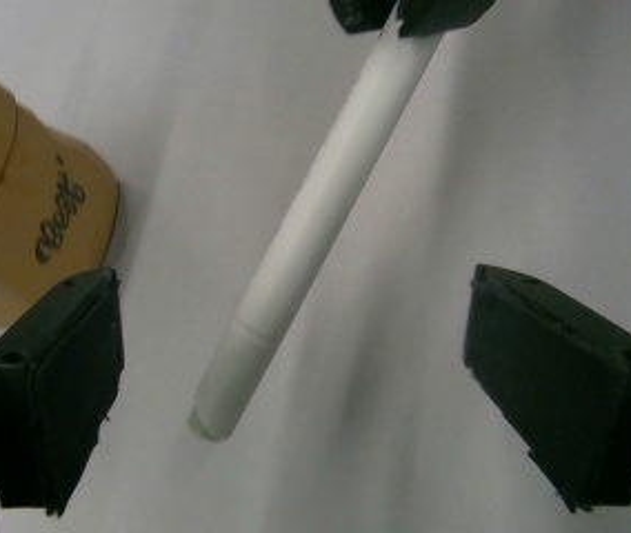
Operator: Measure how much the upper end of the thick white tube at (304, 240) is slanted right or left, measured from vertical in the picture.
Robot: 27 degrees right
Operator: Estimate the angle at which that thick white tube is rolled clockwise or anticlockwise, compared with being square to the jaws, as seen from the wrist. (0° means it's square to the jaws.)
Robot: 27 degrees clockwise
